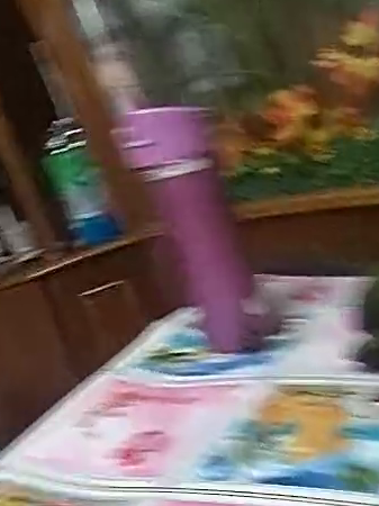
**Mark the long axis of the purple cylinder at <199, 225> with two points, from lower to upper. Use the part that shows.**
<240, 350> and <155, 104>

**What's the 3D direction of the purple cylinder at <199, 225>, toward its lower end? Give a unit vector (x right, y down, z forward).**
x=0.30, y=0.93, z=0.19

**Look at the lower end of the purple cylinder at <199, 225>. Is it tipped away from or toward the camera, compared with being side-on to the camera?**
Away from the camera

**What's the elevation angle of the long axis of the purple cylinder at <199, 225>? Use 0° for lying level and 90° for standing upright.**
89°

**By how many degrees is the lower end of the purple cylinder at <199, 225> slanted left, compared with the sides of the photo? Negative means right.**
-19

